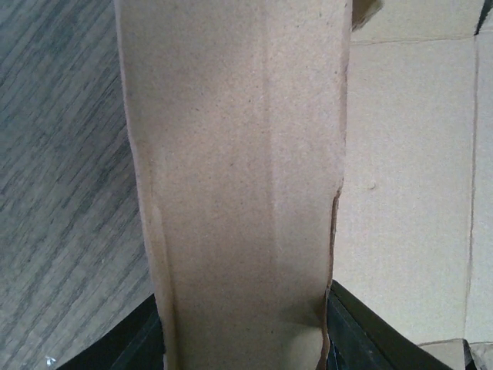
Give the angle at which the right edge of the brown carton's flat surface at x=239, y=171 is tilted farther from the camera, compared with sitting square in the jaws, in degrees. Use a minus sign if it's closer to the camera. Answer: 7
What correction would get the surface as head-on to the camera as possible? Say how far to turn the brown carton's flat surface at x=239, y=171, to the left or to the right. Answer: Turn it left by 5°
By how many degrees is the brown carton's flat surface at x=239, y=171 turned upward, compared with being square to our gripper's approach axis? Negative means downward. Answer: 15
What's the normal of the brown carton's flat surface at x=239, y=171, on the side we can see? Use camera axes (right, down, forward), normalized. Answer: (0.10, 0.17, -0.98)
